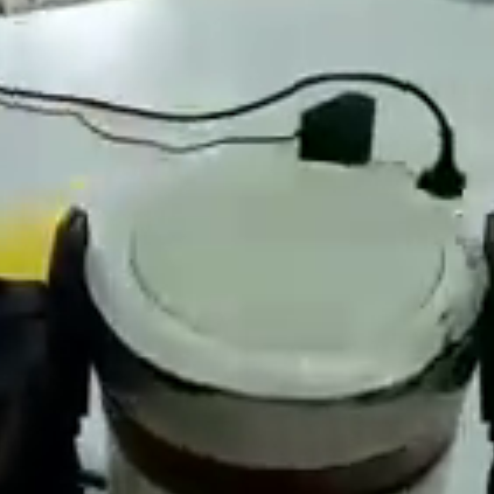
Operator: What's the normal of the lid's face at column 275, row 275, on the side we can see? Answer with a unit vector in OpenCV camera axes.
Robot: (0.00, -0.67, -0.74)
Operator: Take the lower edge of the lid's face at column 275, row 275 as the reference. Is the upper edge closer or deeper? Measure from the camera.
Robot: Deeper.
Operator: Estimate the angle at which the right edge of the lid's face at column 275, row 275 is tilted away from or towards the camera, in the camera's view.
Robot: Away by 2 deg.
